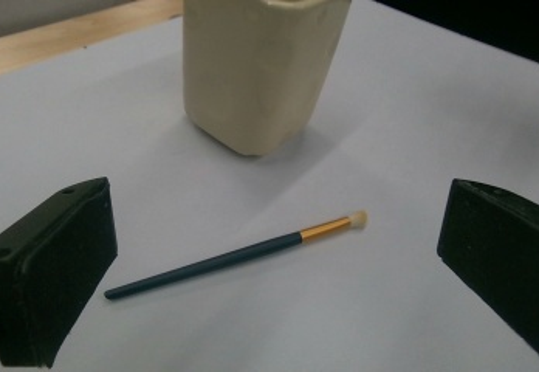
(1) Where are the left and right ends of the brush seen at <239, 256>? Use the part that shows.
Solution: <105, 297> and <366, 215>
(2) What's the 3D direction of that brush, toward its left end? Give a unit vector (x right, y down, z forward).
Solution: (-0.89, 0.22, -0.39)
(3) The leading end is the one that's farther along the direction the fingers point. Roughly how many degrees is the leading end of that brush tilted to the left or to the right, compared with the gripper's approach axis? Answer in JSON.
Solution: {"direction": "right", "degrees": 68}
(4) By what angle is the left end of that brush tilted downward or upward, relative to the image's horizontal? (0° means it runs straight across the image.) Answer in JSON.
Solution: {"direction": "down", "degrees": 17}
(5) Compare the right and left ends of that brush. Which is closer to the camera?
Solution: Left
